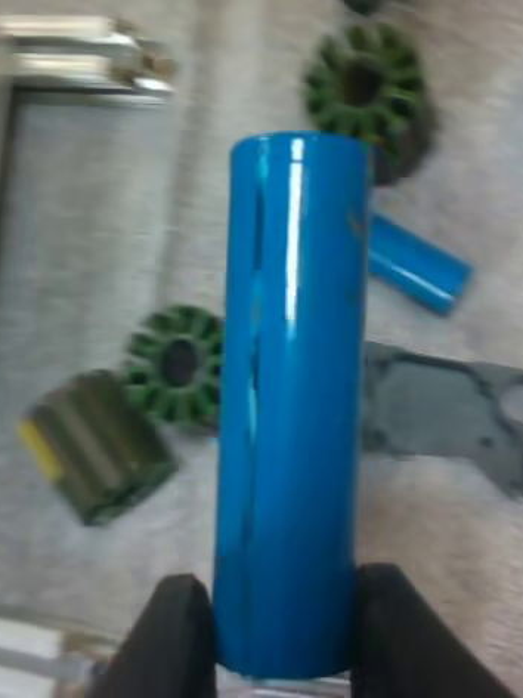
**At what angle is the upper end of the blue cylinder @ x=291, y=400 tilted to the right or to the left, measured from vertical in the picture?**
right by 3 degrees

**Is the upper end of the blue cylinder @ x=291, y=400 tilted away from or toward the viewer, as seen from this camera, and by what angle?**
away by 1 degree

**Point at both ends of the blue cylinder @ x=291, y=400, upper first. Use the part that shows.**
x=304, y=132 and x=278, y=678

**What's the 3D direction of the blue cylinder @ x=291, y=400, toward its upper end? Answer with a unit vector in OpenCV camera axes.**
[0.05, -1.00, 0.07]

